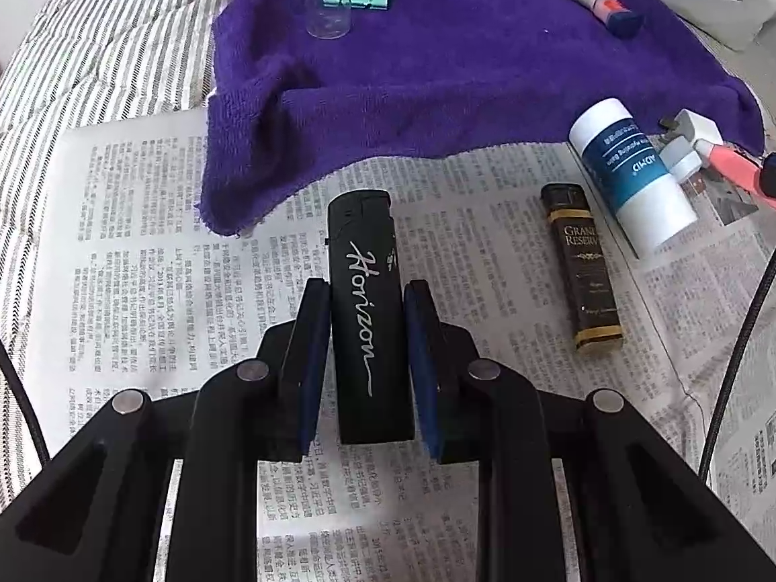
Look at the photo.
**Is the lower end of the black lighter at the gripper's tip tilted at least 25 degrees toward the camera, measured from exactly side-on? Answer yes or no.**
no

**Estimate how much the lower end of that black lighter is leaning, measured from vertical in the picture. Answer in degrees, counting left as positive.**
-6

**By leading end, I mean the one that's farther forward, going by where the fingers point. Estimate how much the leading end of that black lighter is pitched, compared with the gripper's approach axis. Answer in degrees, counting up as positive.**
43

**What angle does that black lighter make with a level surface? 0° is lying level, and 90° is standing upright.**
2 degrees

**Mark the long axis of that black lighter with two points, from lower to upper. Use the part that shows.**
380,443 and 355,190

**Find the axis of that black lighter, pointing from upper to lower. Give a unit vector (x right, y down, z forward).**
[0.11, 0.95, -0.29]

